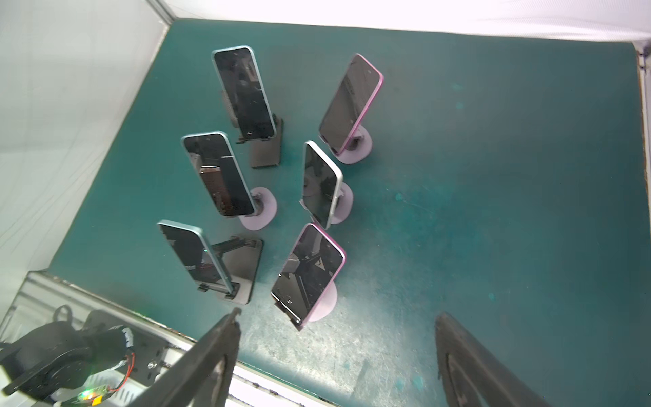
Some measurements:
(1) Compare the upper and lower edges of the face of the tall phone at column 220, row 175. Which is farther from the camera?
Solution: lower
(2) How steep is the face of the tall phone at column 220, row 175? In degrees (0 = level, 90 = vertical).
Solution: 52°
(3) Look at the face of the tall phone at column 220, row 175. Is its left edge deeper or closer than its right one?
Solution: deeper
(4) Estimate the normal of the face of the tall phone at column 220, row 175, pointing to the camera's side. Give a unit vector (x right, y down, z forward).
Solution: (-0.09, 0.60, -0.79)
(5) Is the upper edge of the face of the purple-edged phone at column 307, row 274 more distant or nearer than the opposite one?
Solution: nearer
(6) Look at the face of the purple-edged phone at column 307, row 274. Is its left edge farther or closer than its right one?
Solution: farther
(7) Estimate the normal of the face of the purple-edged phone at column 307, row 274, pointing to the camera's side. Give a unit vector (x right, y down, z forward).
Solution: (-0.52, 0.14, -0.84)
